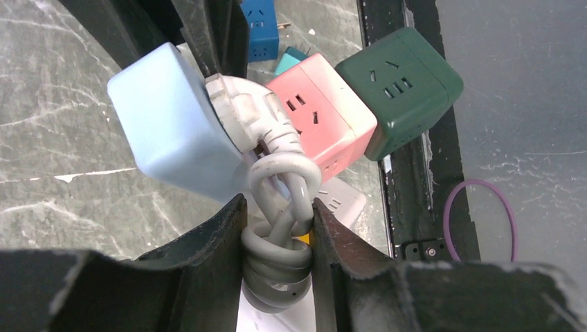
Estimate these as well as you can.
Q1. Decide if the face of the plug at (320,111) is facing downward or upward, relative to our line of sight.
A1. upward

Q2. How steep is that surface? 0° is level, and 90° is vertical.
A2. 13°

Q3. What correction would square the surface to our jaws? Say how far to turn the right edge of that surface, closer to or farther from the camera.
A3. turn it 1° closer to the camera

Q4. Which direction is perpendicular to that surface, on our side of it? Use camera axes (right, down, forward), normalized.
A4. [0.02, -0.28, -0.96]

